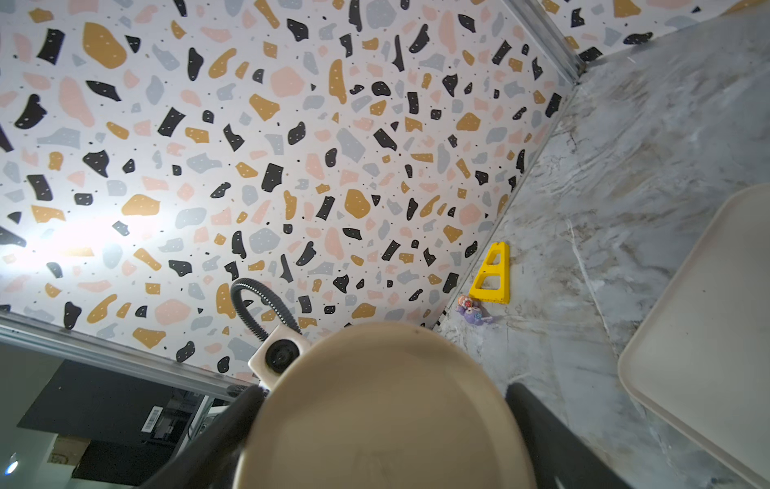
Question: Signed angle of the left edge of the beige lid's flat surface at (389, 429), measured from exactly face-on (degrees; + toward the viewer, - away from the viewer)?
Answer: 1

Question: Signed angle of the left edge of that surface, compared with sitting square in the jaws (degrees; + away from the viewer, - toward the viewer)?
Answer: 0

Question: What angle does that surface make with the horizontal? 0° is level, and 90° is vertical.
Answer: 60 degrees

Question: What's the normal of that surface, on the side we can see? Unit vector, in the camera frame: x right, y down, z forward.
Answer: x=0.00, y=-0.39, z=-0.92

